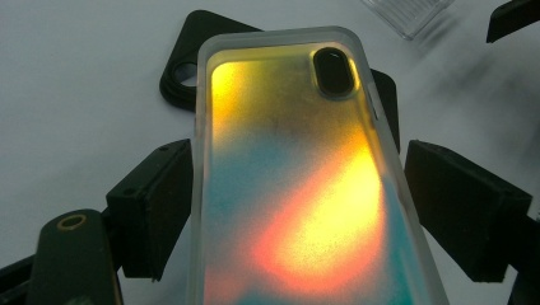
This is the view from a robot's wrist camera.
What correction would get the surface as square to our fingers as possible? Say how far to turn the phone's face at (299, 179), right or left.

turn it right by 2°

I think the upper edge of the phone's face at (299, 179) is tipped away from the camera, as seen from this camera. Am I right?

yes

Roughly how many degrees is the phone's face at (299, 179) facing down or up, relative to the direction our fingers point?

up by 44°

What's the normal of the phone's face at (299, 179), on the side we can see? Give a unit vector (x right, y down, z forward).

(-0.03, -0.44, -0.90)

